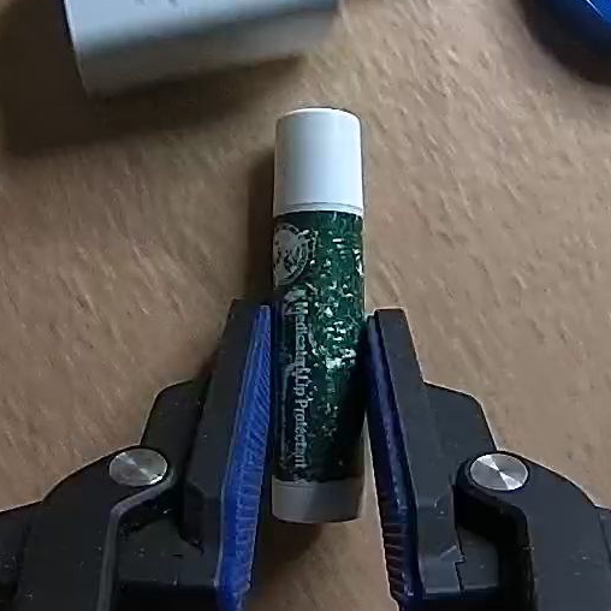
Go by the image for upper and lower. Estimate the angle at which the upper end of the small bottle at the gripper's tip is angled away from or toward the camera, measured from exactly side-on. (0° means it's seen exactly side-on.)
away from the camera by 10°

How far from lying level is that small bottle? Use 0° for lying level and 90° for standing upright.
5°

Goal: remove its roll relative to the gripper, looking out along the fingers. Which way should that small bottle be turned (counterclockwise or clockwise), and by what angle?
0°

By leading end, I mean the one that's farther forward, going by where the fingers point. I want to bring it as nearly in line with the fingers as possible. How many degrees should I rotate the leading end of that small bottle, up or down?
turn it down by 51°

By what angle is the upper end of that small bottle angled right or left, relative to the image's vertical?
0°

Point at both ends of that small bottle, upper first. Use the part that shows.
[318, 108] and [318, 522]

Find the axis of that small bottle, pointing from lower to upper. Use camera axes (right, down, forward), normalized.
x=0.00, y=-0.98, z=0.18

